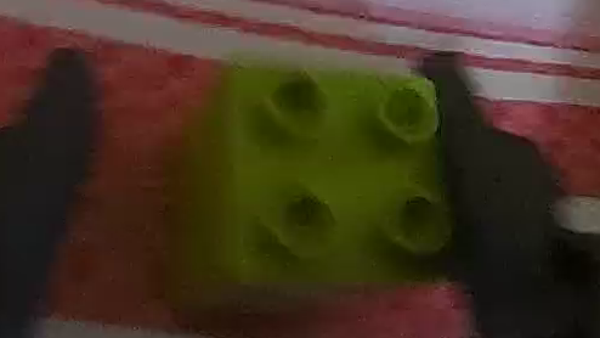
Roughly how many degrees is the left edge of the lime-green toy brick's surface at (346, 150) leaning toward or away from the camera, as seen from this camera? Toward the camera by 21°
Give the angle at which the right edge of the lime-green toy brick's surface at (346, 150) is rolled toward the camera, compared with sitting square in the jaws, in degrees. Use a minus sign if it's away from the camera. -13
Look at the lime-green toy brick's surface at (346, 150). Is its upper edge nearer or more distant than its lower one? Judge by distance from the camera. More distant
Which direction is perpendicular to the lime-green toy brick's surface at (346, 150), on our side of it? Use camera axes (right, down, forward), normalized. [0.30, -0.23, -0.93]
